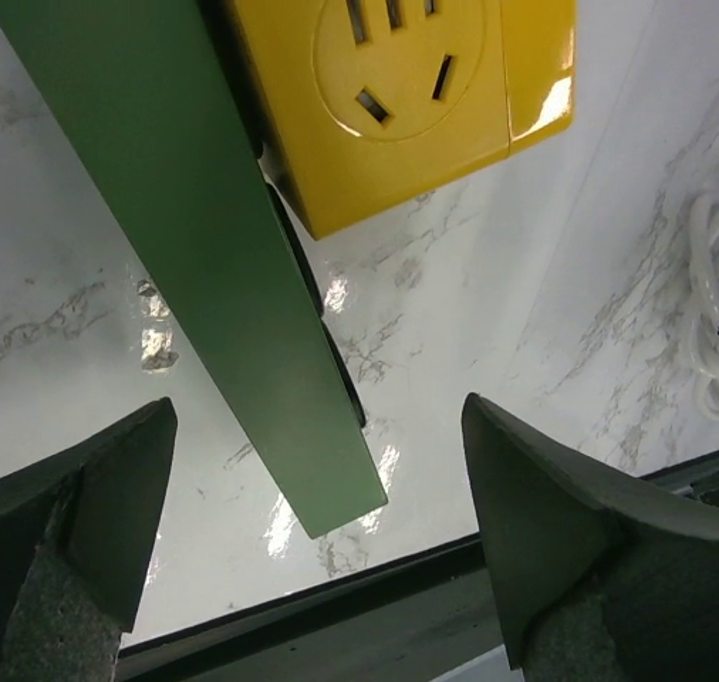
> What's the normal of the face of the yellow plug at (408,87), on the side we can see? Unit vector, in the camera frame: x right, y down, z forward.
x=0.38, y=0.55, z=-0.74
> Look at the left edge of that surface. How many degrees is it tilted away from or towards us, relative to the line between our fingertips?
19 degrees towards
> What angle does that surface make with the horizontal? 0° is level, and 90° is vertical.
10 degrees
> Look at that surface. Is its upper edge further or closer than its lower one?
closer
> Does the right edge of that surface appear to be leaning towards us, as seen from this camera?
no
